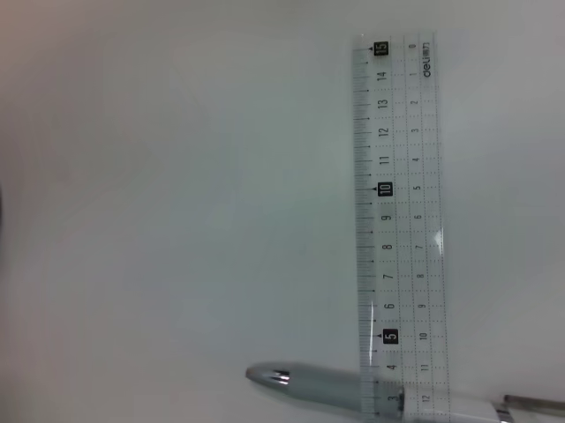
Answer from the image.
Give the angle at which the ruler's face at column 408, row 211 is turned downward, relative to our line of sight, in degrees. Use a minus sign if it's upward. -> 0
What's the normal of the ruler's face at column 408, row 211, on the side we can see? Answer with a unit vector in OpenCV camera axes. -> [-0.13, -0.01, -0.99]
